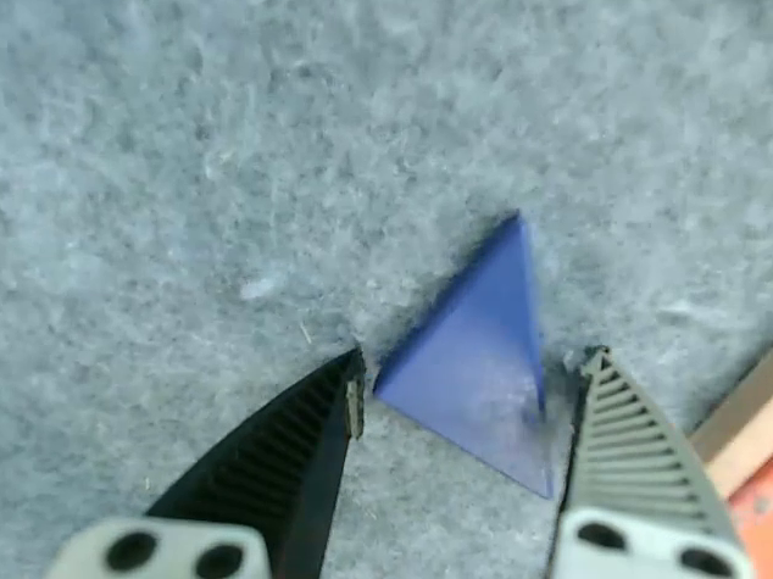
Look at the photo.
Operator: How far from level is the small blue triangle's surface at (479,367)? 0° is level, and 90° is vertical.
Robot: 1 degree.
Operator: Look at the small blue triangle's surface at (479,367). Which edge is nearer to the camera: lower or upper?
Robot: Upper.
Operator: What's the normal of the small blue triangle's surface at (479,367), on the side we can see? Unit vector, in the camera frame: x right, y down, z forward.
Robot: (-0.03, 0.42, -0.91)
